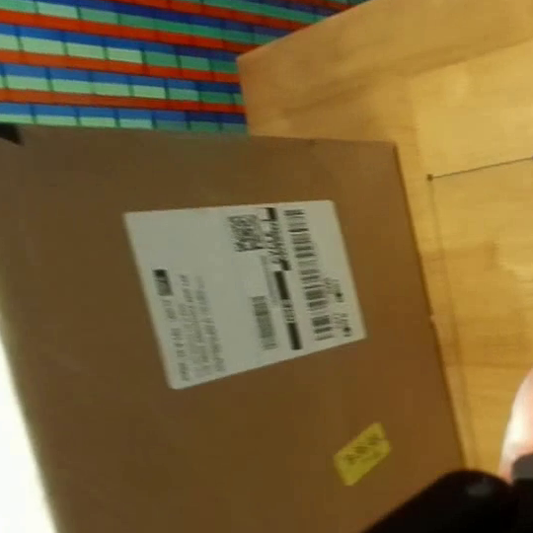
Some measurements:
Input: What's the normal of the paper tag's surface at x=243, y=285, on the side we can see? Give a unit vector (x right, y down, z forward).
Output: (0.58, -0.25, -0.78)
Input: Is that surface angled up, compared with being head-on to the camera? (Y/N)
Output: Y
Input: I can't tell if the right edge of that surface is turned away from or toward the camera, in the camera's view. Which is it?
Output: Away.
